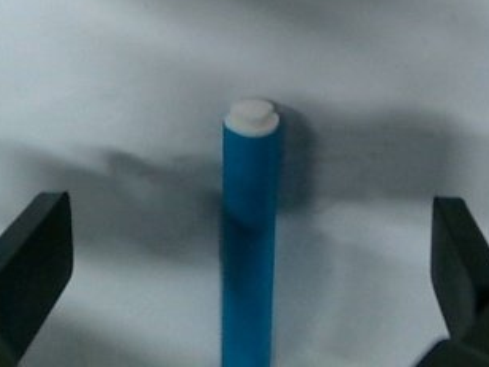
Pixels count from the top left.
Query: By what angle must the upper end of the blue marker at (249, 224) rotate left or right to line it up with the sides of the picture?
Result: Turn it left by 3 degrees
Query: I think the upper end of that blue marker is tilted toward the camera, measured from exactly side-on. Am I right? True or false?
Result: True
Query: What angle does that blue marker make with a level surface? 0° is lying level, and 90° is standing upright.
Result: 0 degrees
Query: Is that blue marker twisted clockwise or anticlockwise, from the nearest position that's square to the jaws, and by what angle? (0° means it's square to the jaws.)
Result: Clockwise by 5 degrees
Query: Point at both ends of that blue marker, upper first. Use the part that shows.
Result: (255, 100) and (241, 366)
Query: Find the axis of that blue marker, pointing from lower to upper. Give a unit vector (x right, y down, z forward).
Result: x=0.04, y=-0.86, z=-0.51
